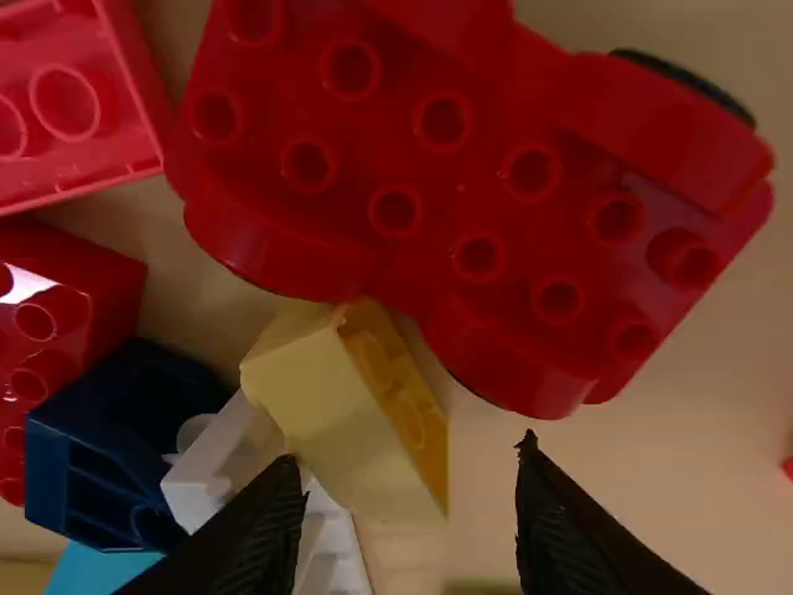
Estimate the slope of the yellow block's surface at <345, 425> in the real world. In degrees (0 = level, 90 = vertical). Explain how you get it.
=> Normal (right, down, forward): x=-0.11, y=0.37, z=-0.92
Up: x=-0.09, y=0.38, z=-0.92
Result: 1 degree
